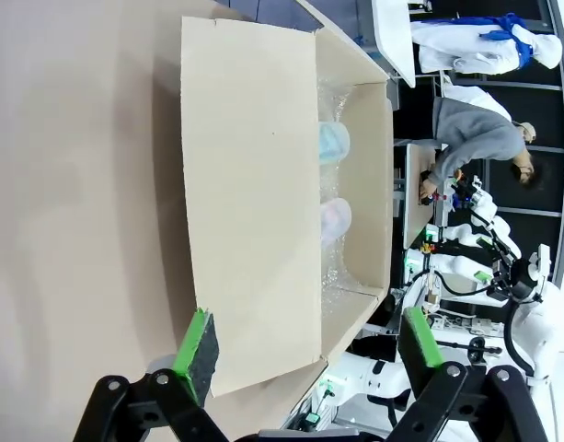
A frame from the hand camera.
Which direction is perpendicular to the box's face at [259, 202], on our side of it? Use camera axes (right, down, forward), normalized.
x=0.53, y=0.12, z=-0.84
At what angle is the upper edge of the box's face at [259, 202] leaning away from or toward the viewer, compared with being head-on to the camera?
toward by 5 deg
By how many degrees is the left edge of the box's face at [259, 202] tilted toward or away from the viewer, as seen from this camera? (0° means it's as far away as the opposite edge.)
toward by 28 deg
